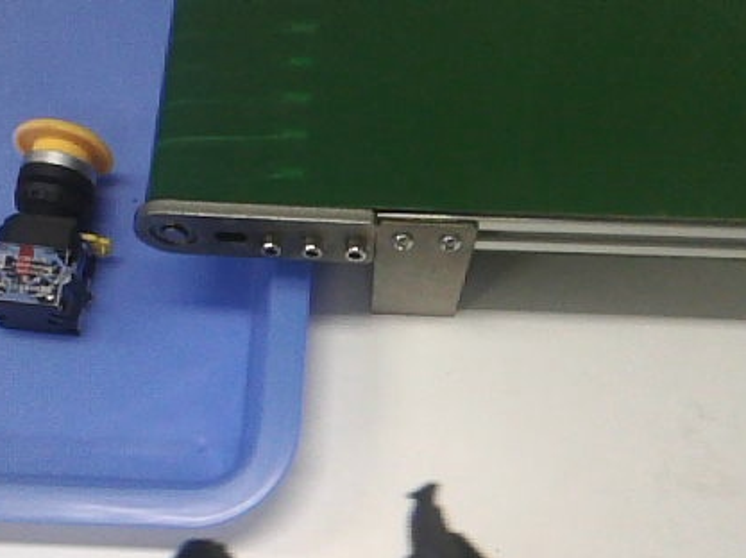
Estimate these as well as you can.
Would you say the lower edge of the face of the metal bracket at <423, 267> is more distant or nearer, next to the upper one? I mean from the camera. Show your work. Normal (right, down, forward): x=0.00, y=0.88, z=-0.48
Result: More distant
